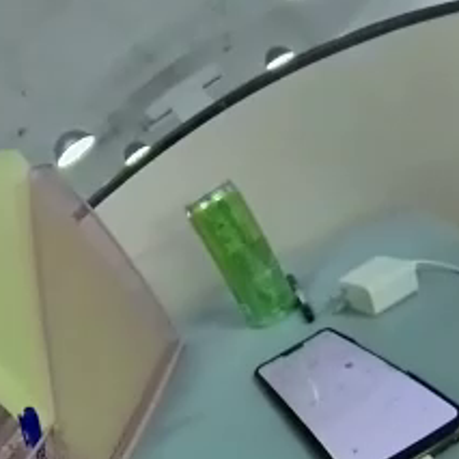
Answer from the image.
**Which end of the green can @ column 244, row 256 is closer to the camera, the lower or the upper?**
Upper.

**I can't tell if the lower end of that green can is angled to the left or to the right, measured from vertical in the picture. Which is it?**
Right.

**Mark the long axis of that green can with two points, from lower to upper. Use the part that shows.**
column 277, row 319 and column 206, row 193

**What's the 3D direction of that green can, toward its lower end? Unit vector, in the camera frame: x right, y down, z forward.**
[0.51, 0.85, 0.14]

